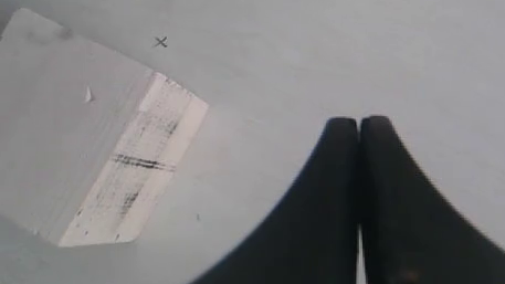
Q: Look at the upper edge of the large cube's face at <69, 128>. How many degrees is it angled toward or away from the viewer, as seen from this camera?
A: Away by 10°
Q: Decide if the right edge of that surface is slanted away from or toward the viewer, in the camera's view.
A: Toward
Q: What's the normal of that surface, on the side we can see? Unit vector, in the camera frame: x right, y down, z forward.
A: x=-0.22, y=-0.10, z=-0.97
